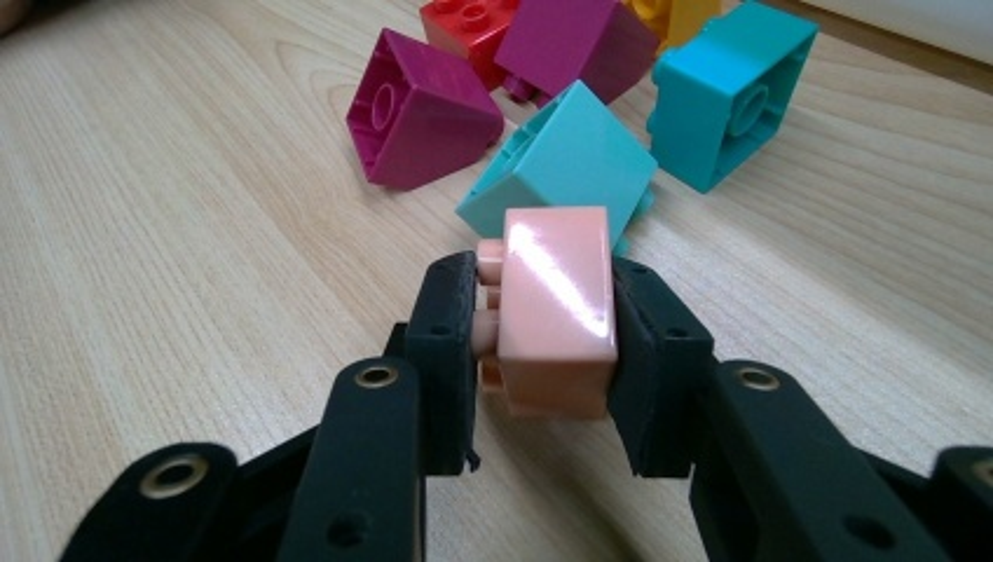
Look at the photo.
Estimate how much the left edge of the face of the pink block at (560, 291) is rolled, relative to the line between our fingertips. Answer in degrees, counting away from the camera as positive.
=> 6
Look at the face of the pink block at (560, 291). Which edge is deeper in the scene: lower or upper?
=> Upper.
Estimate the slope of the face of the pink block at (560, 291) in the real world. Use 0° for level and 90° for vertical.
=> 8°.
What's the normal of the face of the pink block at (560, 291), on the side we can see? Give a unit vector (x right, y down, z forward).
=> x=-0.09, y=-0.42, z=-0.90
